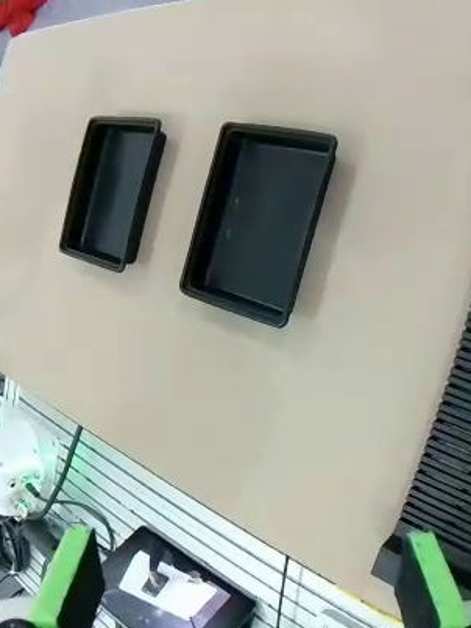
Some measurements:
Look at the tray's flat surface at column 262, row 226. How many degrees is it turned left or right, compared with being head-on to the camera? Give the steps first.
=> Normal (right, down, forward): (-0.58, -0.03, -0.81)
Result: 33° left.
